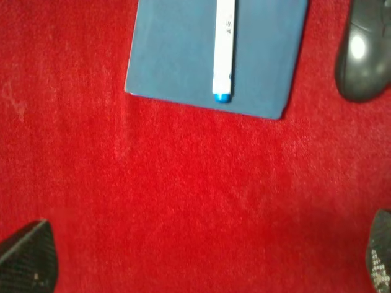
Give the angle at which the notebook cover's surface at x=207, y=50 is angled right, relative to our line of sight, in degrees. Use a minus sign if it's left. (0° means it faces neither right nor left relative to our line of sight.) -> 0
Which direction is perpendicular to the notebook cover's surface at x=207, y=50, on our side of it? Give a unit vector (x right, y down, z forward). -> x=-0.02, y=0.06, z=-1.00
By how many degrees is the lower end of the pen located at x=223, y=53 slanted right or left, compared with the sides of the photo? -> Left by 3°
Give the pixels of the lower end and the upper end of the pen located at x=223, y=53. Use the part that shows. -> x=221, y=102 and x=226, y=0
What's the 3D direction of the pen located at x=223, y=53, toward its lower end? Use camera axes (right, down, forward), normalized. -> x=-0.05, y=1.00, z=0.07
